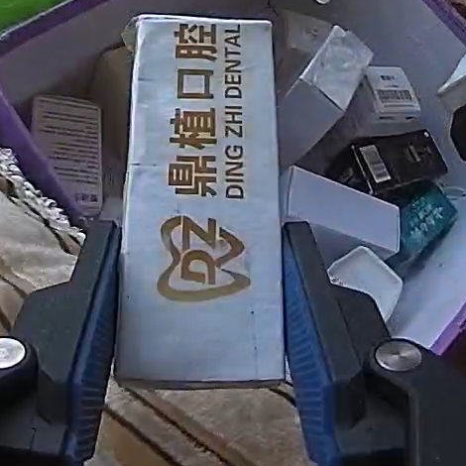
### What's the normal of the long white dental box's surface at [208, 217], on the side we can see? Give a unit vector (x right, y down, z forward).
x=0.07, y=-0.28, z=-0.96

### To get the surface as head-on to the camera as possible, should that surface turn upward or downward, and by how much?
turn it downward by 17°

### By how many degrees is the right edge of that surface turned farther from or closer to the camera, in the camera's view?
farther from the camera by 2°

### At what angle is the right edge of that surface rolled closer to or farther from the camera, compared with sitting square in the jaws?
0°

